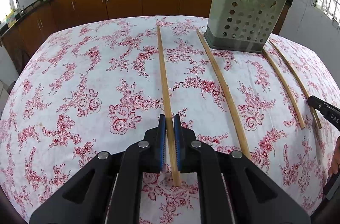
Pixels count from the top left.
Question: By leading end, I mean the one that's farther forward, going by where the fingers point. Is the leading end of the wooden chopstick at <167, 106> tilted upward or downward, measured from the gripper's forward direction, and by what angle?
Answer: 35 deg upward

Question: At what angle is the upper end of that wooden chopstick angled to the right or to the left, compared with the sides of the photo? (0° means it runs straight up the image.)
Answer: 7 deg to the left

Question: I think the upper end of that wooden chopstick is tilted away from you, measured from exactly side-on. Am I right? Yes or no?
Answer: Yes

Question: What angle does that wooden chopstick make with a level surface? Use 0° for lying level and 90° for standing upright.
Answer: 1 deg

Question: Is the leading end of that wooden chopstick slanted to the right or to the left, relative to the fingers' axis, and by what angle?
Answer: 8 deg to the left

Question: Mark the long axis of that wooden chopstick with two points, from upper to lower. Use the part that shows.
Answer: <158, 25> and <177, 186>

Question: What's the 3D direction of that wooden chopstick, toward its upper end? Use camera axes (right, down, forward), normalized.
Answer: (-0.11, -0.88, 0.46)

